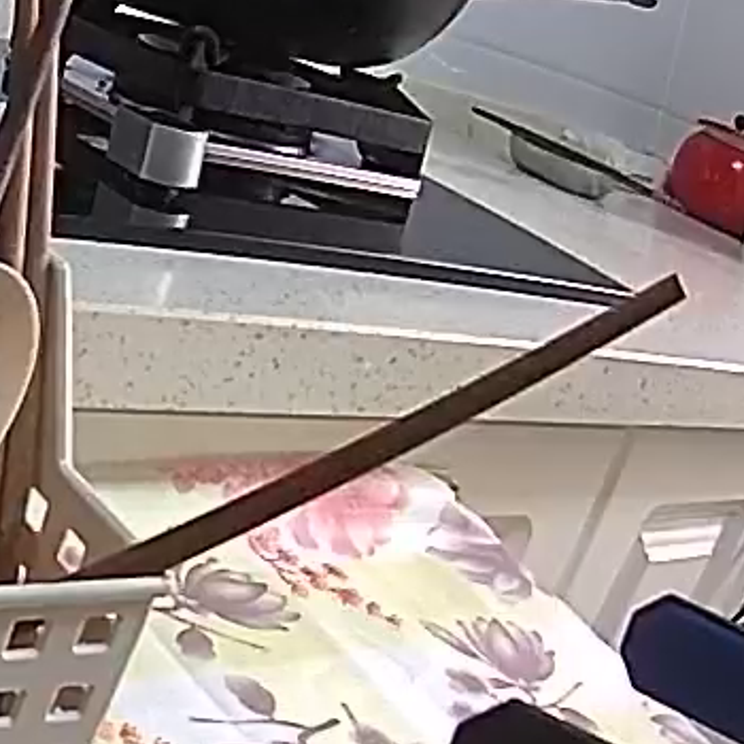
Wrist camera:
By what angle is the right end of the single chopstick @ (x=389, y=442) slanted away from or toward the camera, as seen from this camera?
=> toward by 11°
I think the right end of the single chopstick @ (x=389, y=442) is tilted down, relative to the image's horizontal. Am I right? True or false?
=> false
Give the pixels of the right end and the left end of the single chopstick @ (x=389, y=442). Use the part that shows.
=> (x=682, y=284) and (x=83, y=587)
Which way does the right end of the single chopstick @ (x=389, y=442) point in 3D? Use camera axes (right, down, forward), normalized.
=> x=0.88, y=-0.44, z=-0.18
